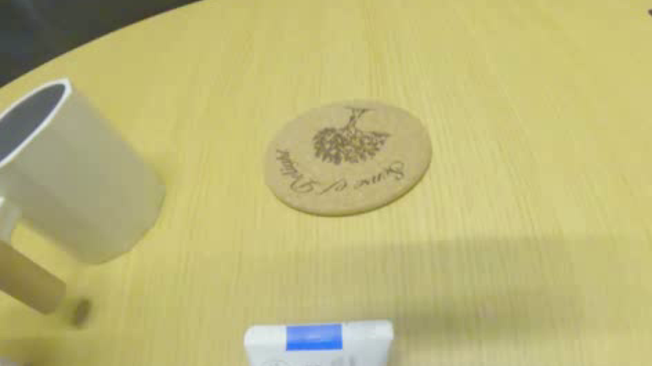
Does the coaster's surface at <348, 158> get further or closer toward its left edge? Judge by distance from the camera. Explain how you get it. Normal (right, down, forward): (-0.21, -0.64, -0.74)
Result: Further
